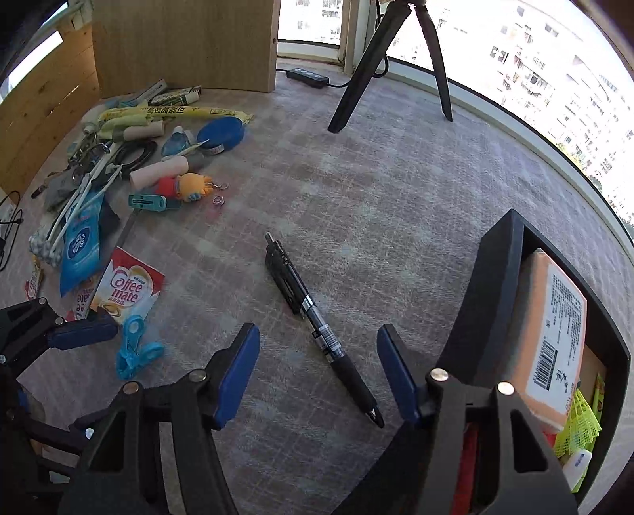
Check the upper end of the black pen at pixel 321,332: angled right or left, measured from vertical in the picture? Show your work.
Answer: Ends: upper 262,234; lower 383,426
Result: Left.
